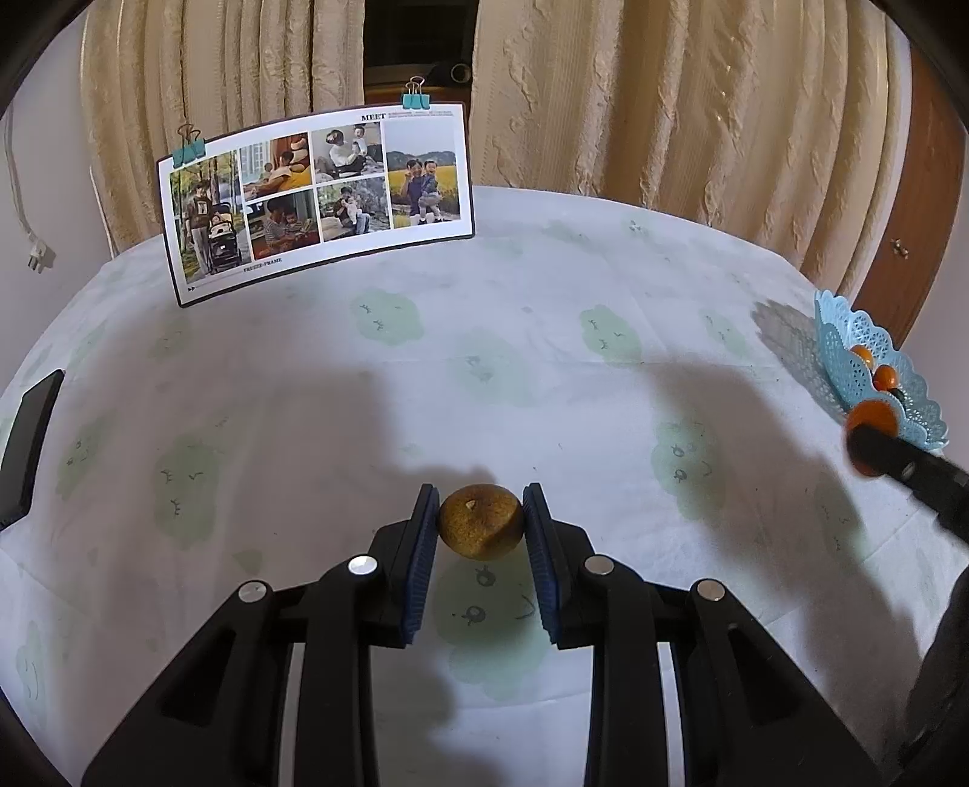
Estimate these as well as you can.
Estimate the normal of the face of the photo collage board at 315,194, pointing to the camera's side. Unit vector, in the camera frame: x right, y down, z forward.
[0.44, 0.41, -0.80]
